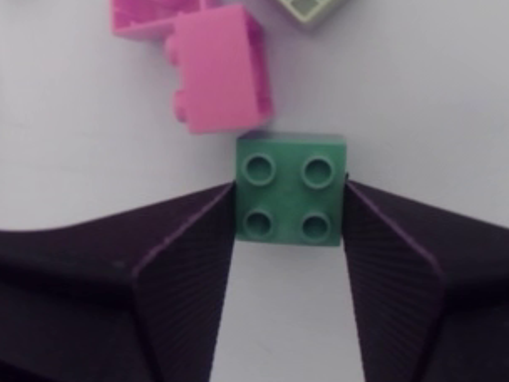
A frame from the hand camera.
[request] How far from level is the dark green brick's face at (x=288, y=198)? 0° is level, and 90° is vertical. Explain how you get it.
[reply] Normal (right, down, forward): [-0.17, 0.19, -0.97]
Up: [-0.17, 0.25, -0.95]
Result: 4°
